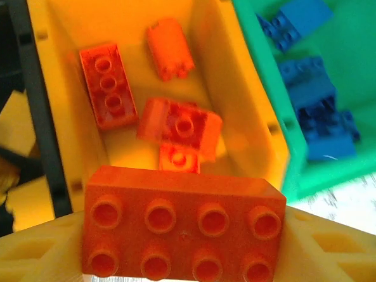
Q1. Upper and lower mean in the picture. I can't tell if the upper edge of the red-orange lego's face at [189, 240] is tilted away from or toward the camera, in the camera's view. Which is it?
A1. toward

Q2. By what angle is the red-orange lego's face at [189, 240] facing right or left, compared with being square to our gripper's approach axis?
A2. 1° right

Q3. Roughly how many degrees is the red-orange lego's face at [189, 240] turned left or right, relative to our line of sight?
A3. 5° right

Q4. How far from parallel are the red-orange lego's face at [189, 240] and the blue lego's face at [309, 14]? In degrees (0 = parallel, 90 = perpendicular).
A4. 17°

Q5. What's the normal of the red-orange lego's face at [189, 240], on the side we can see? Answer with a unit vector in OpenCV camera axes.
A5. (0.07, 0.19, -0.98)

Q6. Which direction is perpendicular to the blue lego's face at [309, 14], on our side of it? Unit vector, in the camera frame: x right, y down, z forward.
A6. (0.13, -0.10, -0.99)

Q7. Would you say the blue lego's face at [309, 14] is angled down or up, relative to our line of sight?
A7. up

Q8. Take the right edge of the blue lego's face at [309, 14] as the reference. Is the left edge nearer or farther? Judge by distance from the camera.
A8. nearer

